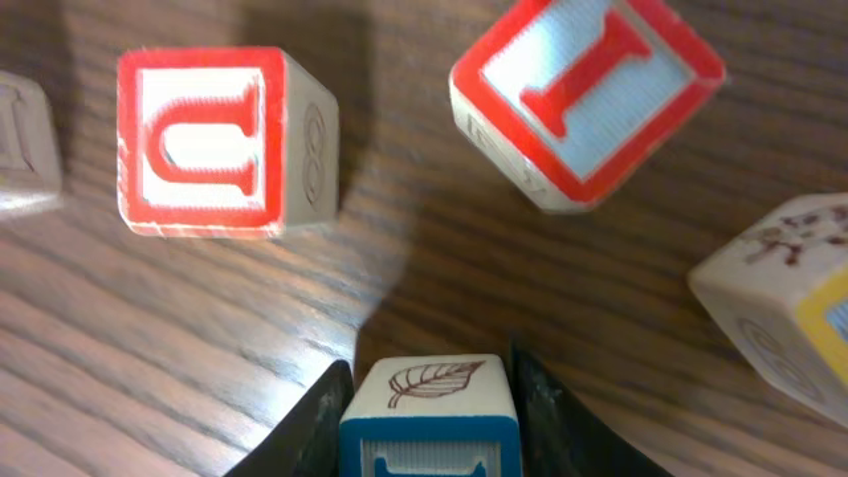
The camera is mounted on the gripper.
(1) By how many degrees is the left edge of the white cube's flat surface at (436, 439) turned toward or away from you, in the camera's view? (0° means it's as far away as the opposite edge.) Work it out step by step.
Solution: Normal (right, down, forward): (-0.07, 0.03, -1.00)
Result: Away from me by 3 degrees
